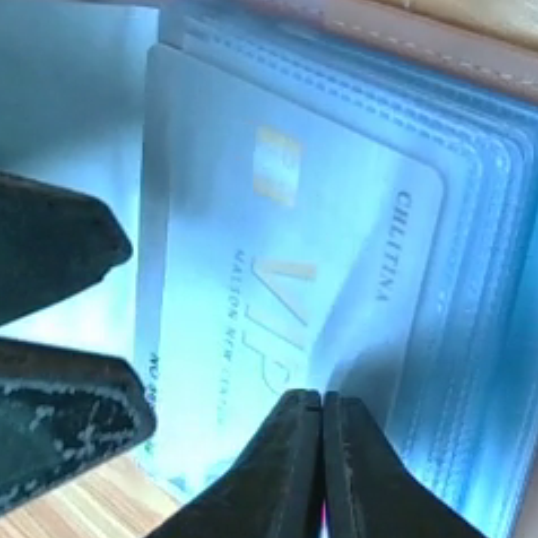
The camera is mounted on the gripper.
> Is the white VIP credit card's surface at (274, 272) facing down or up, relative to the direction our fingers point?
Up.
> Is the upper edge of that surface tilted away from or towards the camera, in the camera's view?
Towards.
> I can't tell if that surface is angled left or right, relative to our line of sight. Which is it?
Left.
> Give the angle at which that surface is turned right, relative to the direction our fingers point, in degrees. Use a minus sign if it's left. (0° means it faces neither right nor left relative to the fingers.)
-41
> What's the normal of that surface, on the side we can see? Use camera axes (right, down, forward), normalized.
x=-0.67, y=0.30, z=-0.68
